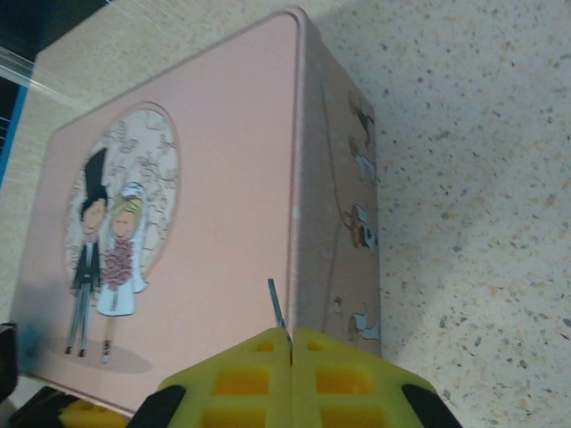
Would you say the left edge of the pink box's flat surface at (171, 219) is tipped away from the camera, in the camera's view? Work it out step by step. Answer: Normal (right, down, forward): [-0.57, -0.22, -0.80]
Result: yes
